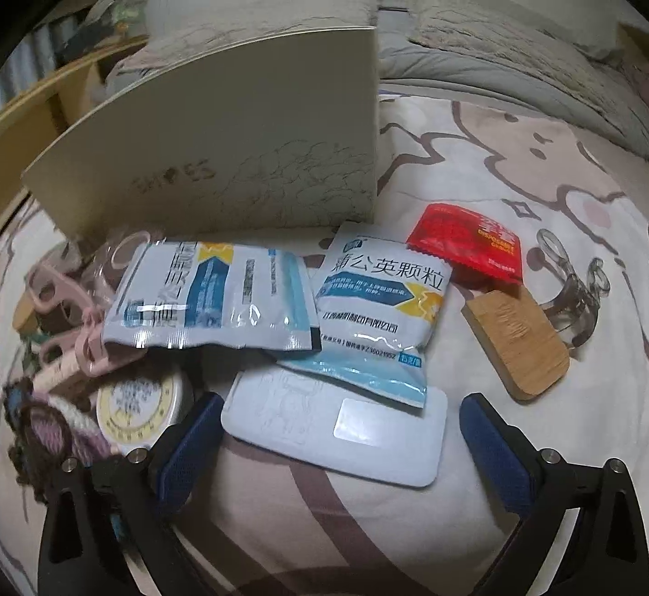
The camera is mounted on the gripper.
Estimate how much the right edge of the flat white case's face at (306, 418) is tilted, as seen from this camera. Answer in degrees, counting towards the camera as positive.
6
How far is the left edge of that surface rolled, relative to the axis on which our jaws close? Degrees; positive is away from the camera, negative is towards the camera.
-1
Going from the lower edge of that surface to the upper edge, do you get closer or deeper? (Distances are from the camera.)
Deeper
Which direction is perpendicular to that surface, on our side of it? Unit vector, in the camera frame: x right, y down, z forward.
[-0.04, -0.56, -0.83]
